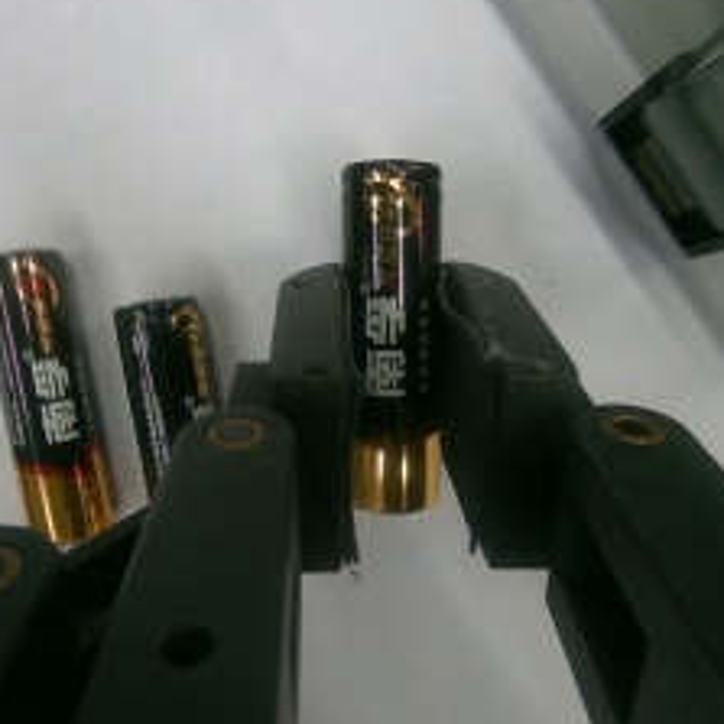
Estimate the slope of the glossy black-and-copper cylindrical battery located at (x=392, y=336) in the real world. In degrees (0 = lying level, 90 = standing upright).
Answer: 5°
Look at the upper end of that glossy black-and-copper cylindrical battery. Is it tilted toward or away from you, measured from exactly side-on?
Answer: toward
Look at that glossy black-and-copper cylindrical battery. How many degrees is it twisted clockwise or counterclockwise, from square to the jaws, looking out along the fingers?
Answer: CCW by 3°
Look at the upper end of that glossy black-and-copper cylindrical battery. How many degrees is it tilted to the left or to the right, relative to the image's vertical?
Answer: left by 2°
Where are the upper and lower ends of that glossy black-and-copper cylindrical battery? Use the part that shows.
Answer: (x=387, y=160) and (x=398, y=511)
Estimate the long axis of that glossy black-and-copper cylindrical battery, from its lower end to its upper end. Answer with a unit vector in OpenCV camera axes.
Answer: [-0.04, -0.98, -0.17]
